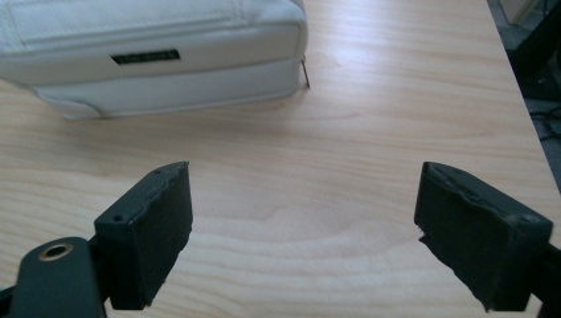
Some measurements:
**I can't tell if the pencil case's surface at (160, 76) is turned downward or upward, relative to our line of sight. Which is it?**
down

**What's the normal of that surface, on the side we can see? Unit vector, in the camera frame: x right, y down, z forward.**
[0.13, 0.93, -0.36]

